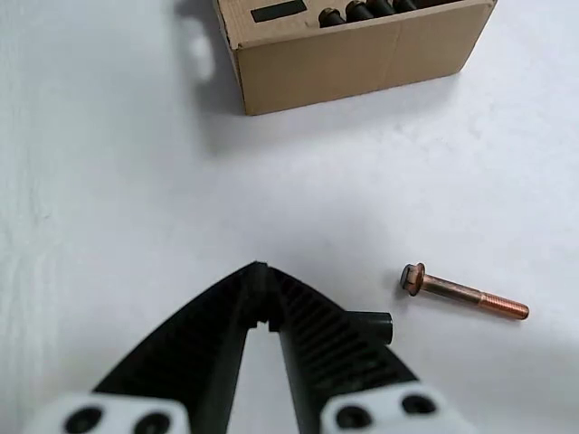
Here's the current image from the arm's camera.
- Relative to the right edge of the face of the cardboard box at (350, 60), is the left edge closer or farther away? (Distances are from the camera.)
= Closer
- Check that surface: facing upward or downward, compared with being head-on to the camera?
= Down
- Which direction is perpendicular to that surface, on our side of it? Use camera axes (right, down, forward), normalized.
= x=0.24, y=0.87, z=-0.44
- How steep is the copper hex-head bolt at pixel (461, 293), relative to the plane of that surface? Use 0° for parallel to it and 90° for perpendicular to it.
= 29 degrees
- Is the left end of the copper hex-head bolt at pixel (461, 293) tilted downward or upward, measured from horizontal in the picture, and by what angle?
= Up by 17 degrees
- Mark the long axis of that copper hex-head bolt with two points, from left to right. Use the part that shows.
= (401, 275) and (528, 313)
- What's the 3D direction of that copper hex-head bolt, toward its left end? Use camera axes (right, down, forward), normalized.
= x=-0.96, y=-0.29, z=0.03
